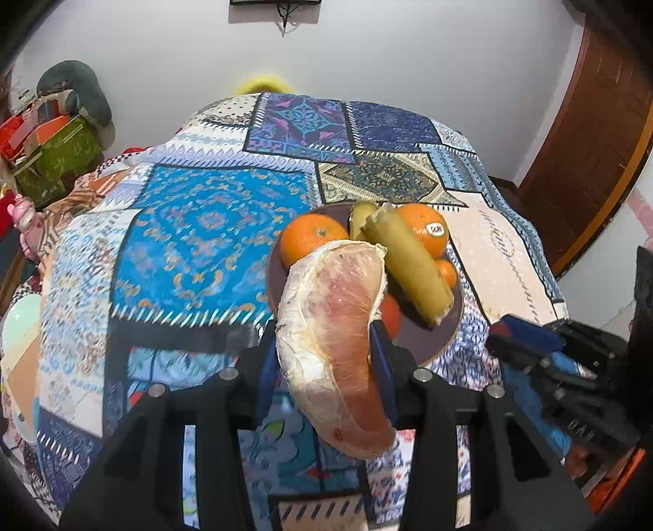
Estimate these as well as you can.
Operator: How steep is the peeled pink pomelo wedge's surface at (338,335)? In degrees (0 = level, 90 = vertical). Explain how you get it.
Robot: Normal (right, down, forward): [0.29, -0.45, -0.85]
Up: [0.14, -0.59, -0.79]
Result: 12 degrees
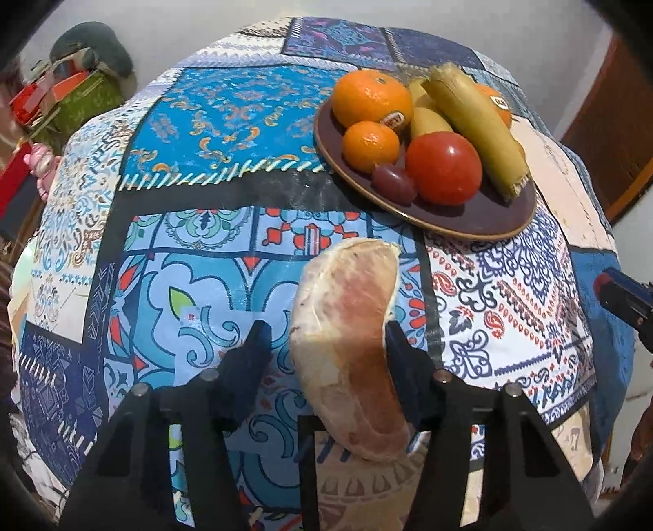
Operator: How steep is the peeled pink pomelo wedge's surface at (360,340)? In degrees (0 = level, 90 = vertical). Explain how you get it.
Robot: Normal (right, down, forward): [0.26, -0.36, -0.90]
Up: [0.06, -0.46, -0.89]
Result: 13 degrees
